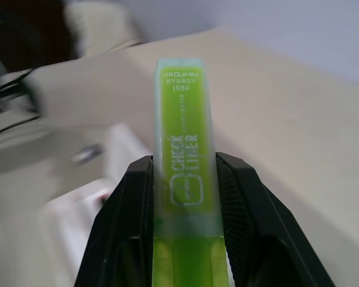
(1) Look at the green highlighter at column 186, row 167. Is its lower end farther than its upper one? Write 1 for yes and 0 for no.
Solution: 0
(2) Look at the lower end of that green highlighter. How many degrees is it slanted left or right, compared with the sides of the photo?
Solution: 3 degrees right
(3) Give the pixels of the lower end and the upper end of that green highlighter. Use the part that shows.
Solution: column 193, row 286 and column 180, row 57
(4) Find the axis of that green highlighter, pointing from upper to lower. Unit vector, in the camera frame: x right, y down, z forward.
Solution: x=0.04, y=0.91, z=-0.42
